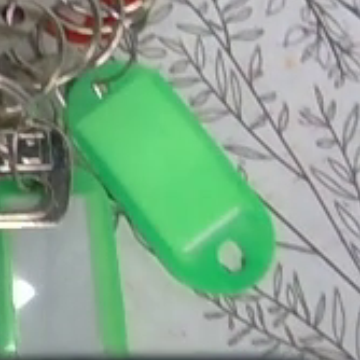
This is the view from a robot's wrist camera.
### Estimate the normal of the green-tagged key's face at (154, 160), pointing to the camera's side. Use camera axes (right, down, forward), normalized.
x=0.49, y=-0.14, z=-0.86

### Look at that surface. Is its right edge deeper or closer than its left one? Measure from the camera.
Deeper

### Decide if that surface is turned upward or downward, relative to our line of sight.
Upward

